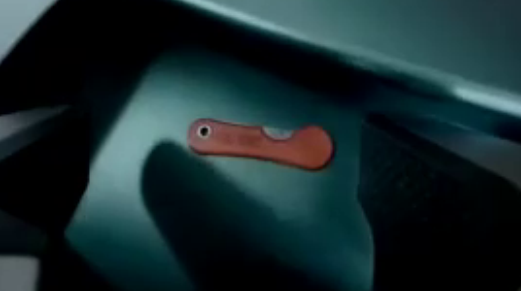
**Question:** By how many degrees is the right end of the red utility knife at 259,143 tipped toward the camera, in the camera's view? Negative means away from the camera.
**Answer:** 4

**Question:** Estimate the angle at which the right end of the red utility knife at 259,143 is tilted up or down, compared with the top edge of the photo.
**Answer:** down by 7 degrees

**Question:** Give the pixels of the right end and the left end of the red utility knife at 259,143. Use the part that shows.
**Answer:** 333,150 and 187,132

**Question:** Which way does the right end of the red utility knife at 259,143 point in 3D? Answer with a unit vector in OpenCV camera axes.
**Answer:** x=0.99, y=0.12, z=-0.06

